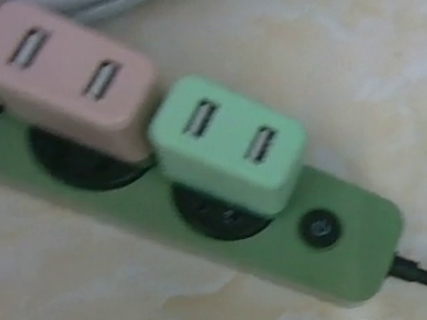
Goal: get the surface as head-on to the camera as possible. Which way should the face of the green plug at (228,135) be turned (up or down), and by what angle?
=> turn it 18° down
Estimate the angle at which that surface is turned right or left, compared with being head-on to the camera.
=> 2° left
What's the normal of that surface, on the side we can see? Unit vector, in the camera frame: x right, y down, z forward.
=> x=-0.06, y=-0.28, z=-0.96
